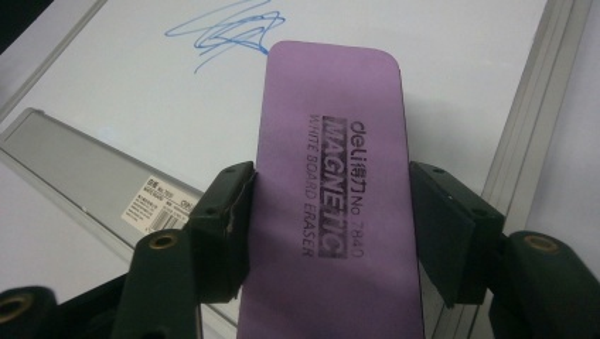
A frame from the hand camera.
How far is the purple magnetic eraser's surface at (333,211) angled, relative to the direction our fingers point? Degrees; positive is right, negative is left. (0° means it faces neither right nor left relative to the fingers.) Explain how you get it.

Normal (right, down, forward): x=0.01, y=-0.36, z=-0.93
Fingers: x=-0.01, y=-0.31, z=0.95
Result: 0

